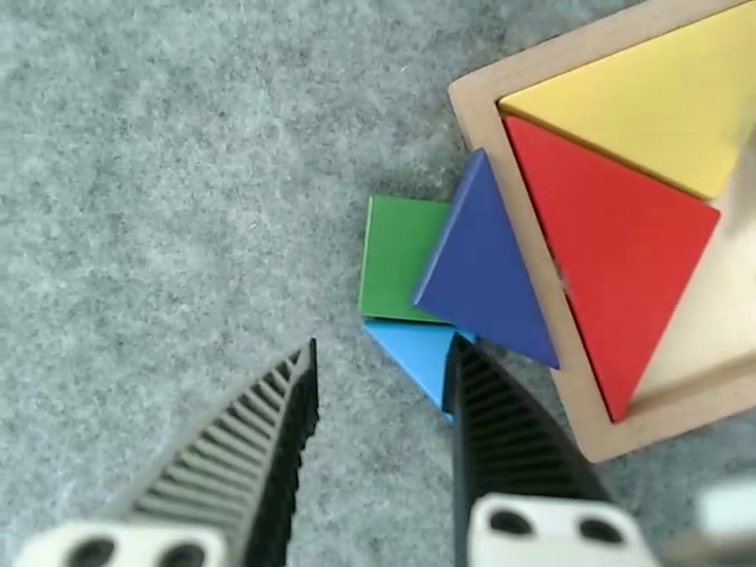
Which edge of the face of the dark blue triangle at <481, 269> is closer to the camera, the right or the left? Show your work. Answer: Normal (right, down, forward): x=0.10, y=0.01, z=-0.99
Result: Left
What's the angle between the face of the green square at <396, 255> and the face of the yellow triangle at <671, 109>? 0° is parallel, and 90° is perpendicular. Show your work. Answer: Normal (right, down, forward): x=0.11, y=-0.07, z=-0.99
Other normal: x=-0.09, y=0.15, z=-0.98
Result: 17°
